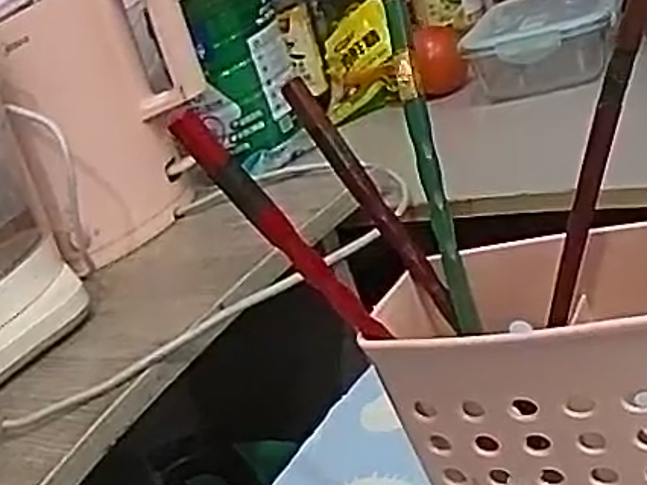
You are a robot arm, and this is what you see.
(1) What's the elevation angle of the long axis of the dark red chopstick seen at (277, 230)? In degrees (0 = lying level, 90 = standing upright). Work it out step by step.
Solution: Ends: lower (386, 344); upper (174, 114)
Axis, upper to lower (right, down, forward): x=0.63, y=0.66, z=0.41
Up: x=-0.37, y=-0.87, z=-0.31
Result: 70 deg
